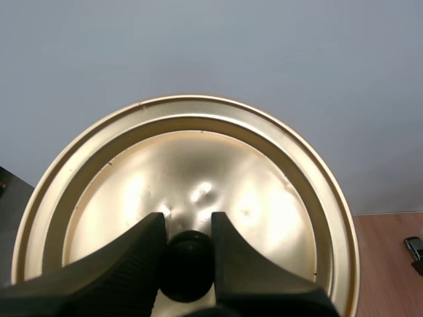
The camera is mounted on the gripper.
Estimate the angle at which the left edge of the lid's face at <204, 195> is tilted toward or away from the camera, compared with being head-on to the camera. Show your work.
Normal (right, down, forward): x=-0.04, y=-0.19, z=-0.98
Result: 4° away.
